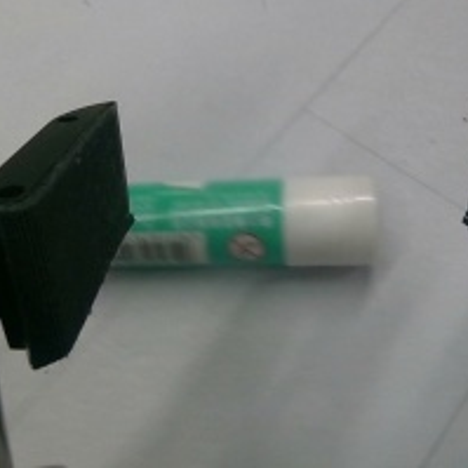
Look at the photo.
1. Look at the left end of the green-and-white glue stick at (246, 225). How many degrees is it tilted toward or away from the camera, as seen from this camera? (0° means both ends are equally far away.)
away by 4°
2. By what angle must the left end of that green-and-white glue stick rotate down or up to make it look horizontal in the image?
0°
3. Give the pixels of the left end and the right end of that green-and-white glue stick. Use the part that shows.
(114, 225) and (375, 225)
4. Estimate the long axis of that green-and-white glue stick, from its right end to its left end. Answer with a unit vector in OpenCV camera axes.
x=-1.00, y=0.00, z=0.08
